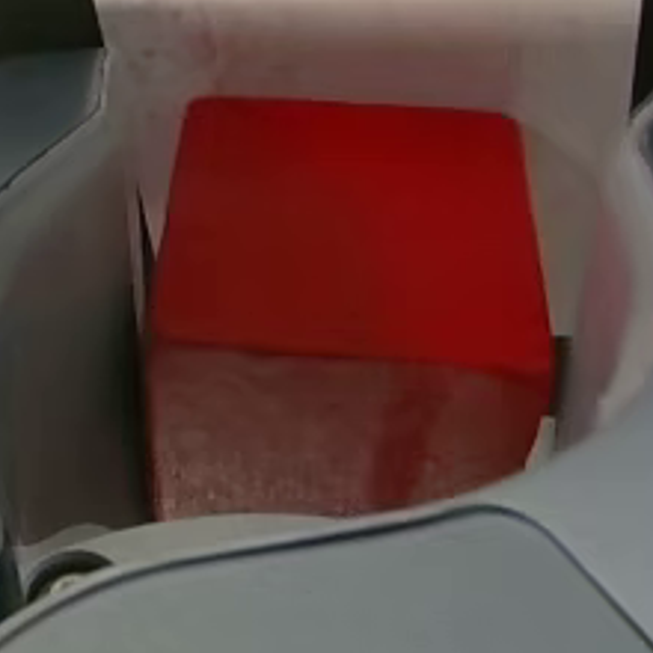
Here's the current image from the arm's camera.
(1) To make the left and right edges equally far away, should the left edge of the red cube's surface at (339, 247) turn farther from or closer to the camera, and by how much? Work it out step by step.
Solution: Normal (right, down, forward): [0.05, -0.61, -0.79]
Result: turn it farther from the camera by 4°
